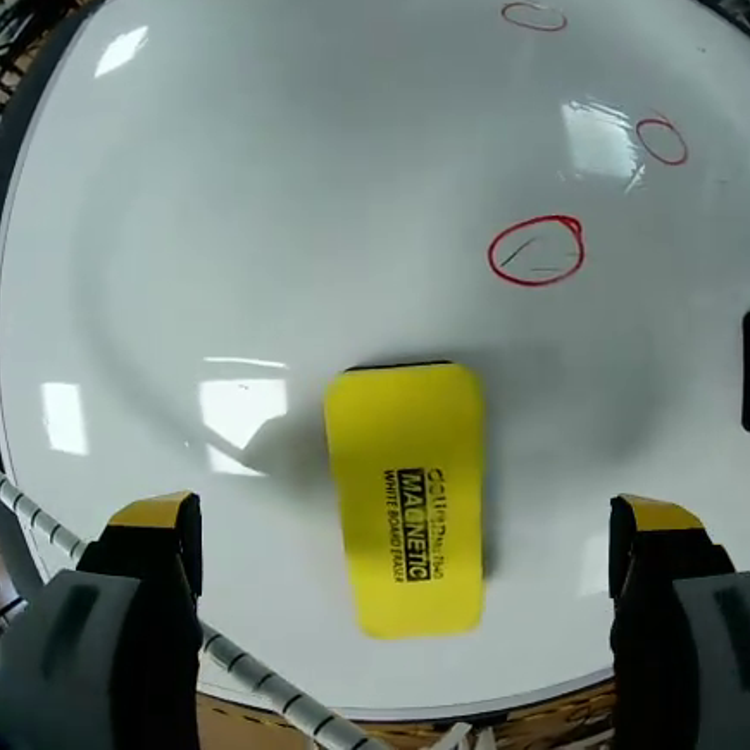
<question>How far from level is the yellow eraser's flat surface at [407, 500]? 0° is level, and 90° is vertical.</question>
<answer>2 degrees.</answer>
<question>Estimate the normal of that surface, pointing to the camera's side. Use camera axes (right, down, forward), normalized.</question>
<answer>(-0.08, 0.06, -1.00)</answer>
